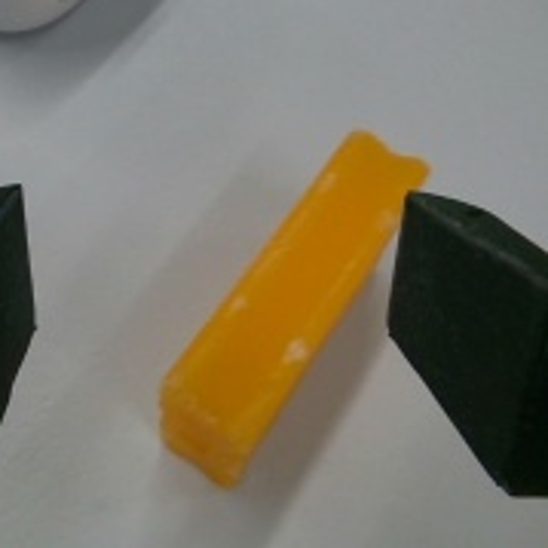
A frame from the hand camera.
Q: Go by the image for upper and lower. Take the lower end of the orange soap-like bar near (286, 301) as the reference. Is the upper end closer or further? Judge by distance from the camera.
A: further
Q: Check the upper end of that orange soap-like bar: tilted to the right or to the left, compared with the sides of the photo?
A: right
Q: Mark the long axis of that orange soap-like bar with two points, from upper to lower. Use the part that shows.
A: (396, 146) and (179, 453)
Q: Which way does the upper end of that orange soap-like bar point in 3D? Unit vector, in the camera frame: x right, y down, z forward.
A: [0.53, -0.74, 0.41]
